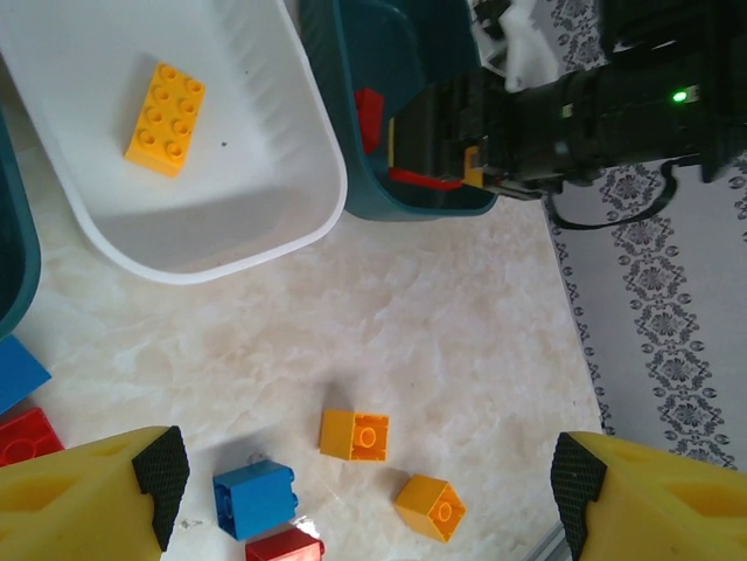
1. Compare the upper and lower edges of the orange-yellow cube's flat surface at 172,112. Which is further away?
Upper.
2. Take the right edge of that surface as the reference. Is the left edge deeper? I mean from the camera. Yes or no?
No.
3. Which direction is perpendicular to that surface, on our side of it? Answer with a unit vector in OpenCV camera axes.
[0.61, -0.16, -0.78]
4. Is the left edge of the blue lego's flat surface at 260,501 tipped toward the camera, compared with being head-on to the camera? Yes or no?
Yes.
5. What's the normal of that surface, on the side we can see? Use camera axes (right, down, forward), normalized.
[0.61, -0.17, -0.77]
